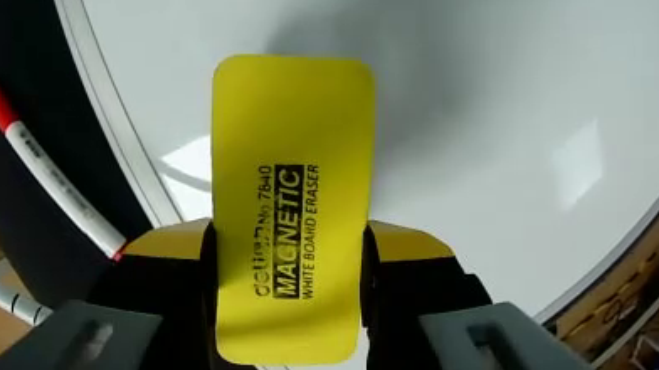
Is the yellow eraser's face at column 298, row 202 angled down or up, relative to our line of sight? down
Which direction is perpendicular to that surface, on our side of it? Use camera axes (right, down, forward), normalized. x=0.12, y=0.19, z=-0.97
